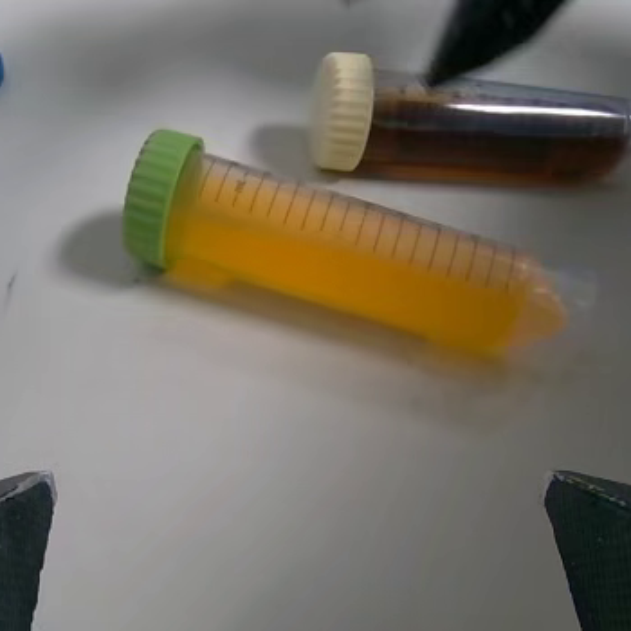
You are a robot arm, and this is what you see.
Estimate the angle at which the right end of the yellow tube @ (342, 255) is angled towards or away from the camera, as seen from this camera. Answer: Towards the camera by 3°.
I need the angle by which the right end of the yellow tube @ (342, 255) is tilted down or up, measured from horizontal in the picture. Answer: Down by 19°.
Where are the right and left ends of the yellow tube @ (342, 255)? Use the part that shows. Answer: (561, 330) and (129, 184)
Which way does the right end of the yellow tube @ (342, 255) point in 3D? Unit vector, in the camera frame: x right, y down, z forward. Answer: x=0.94, y=0.33, z=-0.06
